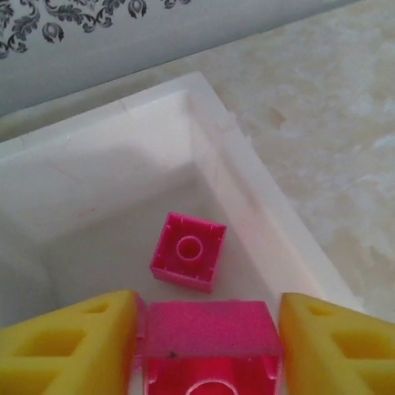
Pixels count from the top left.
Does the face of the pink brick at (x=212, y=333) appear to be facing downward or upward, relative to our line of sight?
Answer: Up
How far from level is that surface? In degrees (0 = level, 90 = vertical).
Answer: 43 deg
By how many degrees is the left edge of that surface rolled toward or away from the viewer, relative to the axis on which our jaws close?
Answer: 3 deg toward
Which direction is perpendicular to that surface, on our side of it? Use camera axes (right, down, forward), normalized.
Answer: [0.04, -0.93, -0.35]
